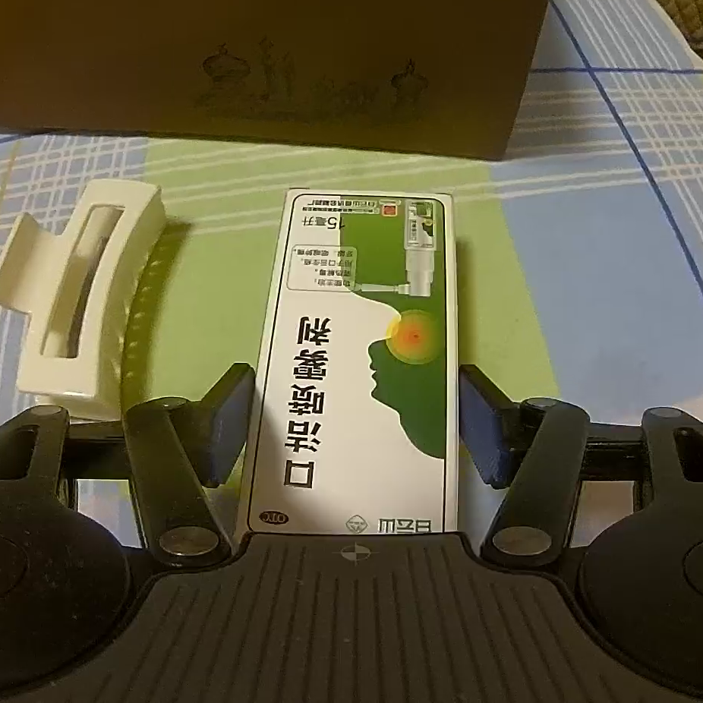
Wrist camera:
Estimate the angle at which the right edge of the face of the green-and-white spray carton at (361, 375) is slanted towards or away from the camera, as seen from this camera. 1° towards
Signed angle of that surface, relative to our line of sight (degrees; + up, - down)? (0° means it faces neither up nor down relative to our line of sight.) 19
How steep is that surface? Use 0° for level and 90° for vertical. 1°
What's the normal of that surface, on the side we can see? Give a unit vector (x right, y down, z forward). [-0.03, -0.37, -0.93]
